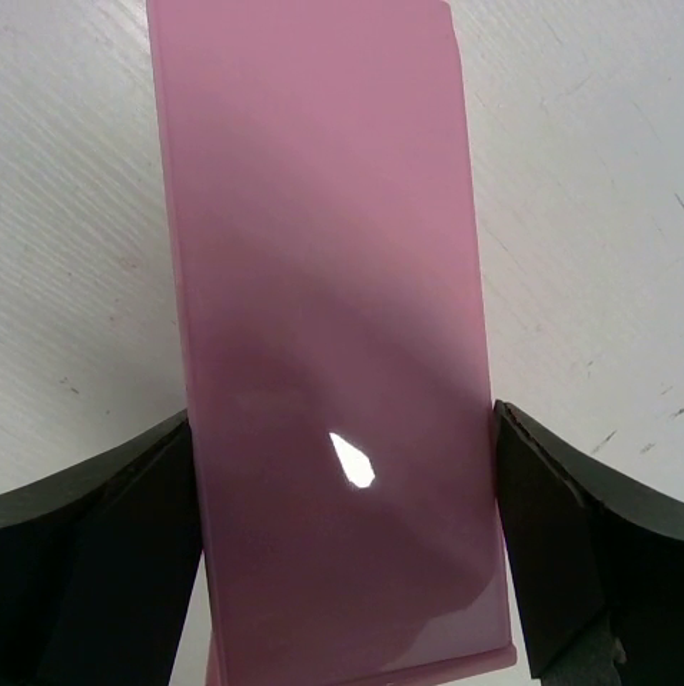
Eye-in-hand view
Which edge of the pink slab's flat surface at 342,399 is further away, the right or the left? right
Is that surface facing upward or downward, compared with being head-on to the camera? down
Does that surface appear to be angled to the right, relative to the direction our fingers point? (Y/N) Y
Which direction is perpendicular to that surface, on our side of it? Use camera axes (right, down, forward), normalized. x=0.15, y=0.13, z=-0.98
